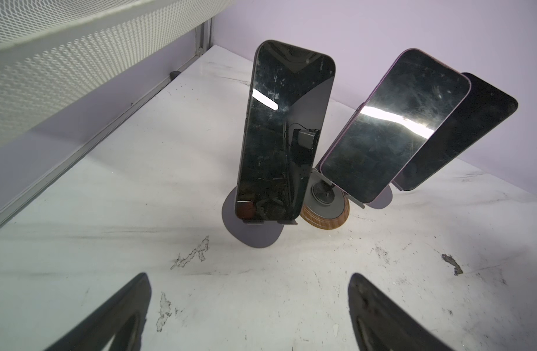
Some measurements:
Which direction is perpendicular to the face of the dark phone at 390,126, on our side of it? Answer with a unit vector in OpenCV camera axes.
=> x=-0.20, y=0.20, z=-0.96
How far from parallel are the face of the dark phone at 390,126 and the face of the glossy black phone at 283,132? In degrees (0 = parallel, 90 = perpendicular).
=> 30 deg
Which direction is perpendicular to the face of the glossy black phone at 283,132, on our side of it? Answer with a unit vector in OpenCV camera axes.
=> x=0.30, y=0.34, z=-0.89
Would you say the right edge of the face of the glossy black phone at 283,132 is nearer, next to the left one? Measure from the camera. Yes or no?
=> no
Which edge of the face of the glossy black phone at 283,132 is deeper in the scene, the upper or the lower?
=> lower
